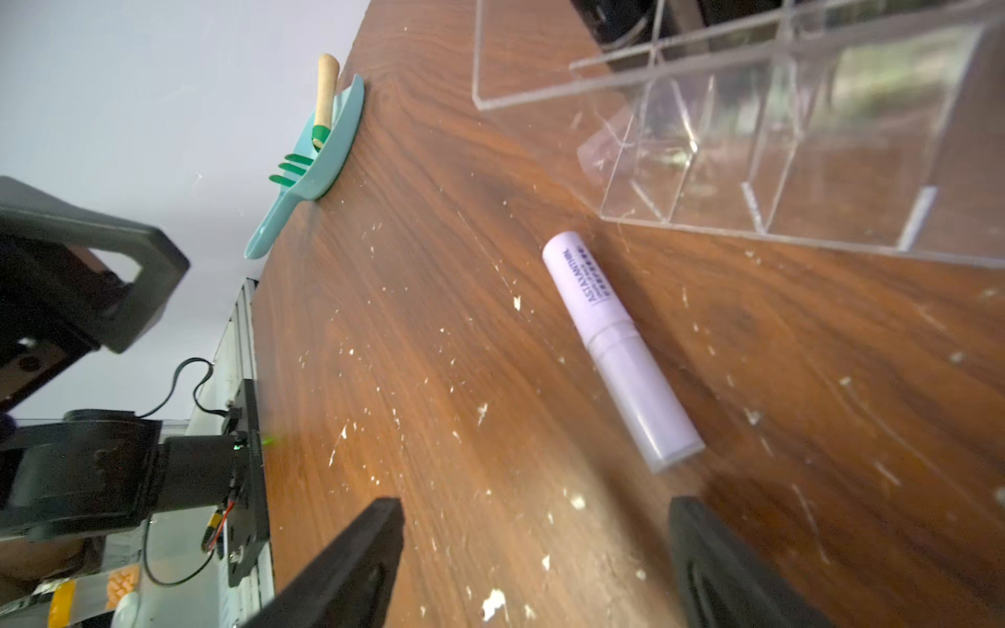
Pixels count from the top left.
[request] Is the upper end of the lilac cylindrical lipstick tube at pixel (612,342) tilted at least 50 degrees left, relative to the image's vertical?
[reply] No
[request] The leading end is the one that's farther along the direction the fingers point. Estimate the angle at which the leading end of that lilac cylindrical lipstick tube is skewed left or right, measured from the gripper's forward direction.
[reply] 23 degrees left
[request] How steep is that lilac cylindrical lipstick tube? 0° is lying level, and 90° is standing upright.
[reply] 0 degrees
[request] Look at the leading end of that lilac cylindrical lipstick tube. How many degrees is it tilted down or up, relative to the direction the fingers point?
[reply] 30 degrees up
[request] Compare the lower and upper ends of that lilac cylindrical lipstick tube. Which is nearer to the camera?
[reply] The lower end
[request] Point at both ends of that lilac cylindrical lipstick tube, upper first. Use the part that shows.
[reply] (554,236) and (678,462)
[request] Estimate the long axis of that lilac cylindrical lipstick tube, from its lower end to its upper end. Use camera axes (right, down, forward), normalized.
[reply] [-0.31, -0.78, 0.54]
